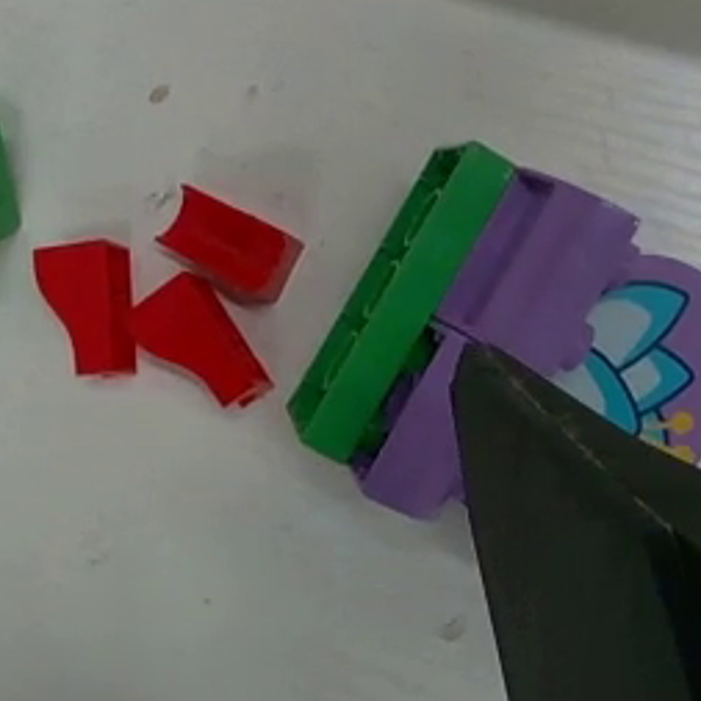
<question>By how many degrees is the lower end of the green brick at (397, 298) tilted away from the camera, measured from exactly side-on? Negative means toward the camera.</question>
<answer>0</answer>
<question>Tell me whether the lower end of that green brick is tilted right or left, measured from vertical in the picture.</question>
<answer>Left</answer>
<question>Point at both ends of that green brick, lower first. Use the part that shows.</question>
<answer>(310, 447) and (484, 147)</answer>
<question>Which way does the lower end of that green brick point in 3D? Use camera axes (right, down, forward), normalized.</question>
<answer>x=-0.50, y=0.86, z=0.07</answer>
